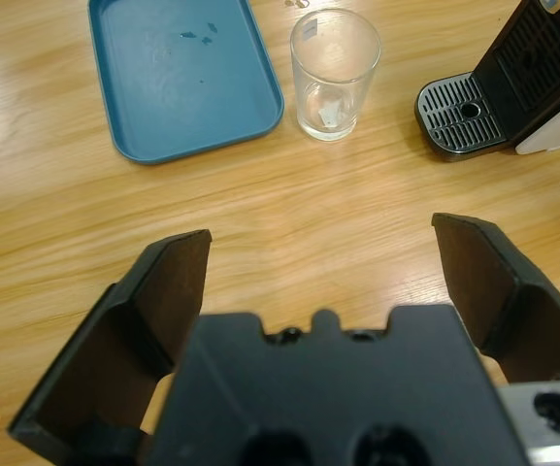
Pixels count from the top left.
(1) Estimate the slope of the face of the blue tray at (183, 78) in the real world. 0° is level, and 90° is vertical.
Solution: 0°
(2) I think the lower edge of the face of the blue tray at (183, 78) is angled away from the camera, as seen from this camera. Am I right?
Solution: no
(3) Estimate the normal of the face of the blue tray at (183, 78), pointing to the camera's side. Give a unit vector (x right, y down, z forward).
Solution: (-0.07, -0.26, -0.96)
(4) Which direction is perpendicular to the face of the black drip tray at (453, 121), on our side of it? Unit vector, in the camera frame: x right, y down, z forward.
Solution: (-0.07, -0.24, -0.97)
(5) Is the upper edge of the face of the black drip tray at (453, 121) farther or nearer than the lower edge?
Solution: farther
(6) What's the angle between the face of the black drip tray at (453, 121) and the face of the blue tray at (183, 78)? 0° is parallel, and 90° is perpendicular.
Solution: 1°
